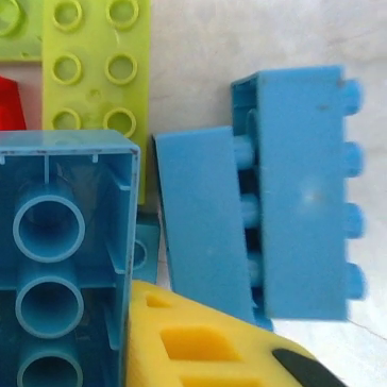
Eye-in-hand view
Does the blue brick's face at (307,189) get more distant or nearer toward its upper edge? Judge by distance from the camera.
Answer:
nearer
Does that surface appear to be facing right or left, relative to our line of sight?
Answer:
right
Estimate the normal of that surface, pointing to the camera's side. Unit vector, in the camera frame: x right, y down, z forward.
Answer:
[0.14, 0.17, -0.98]
